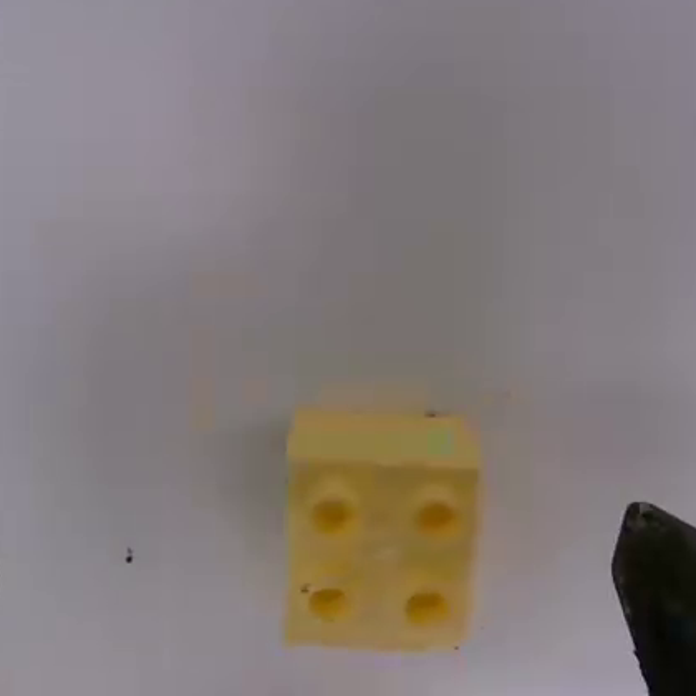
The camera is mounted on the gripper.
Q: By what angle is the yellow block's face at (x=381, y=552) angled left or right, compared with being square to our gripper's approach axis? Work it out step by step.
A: Normal (right, down, forward): (0.03, 0.31, -0.95)
Fingers: (-0.06, -0.49, 0.87)
Result: 2° left.
